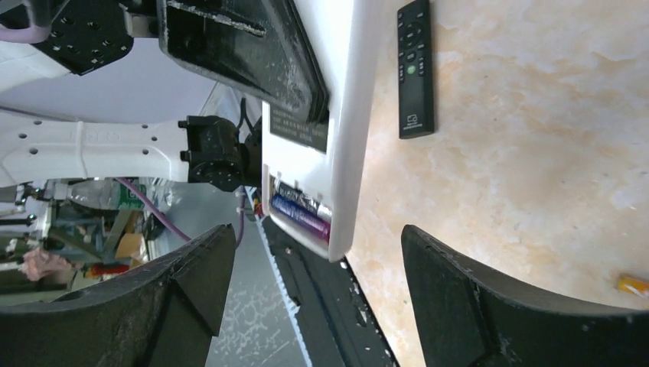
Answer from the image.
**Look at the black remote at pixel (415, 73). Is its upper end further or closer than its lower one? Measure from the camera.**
further

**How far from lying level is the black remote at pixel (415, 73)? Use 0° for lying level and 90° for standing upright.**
1 degree

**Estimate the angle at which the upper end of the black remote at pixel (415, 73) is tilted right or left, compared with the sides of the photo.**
1 degree left

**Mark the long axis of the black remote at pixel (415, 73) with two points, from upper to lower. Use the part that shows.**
(414, 0) and (416, 138)

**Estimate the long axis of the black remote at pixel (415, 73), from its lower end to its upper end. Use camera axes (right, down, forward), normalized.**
(0.02, -0.99, 0.13)

